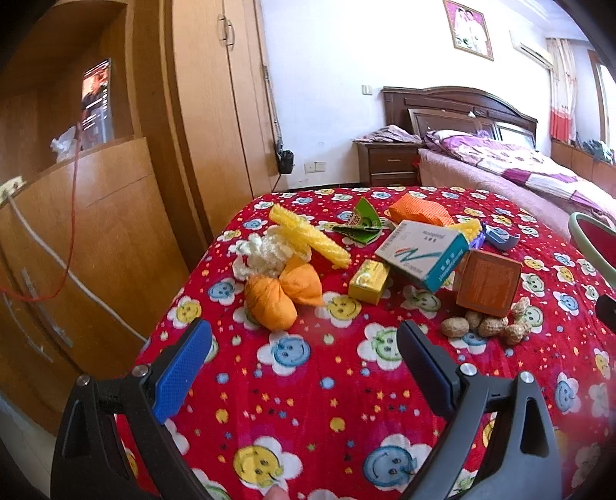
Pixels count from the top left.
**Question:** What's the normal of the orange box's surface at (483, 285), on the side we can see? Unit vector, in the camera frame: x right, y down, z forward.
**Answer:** [-0.51, 0.07, -0.85]

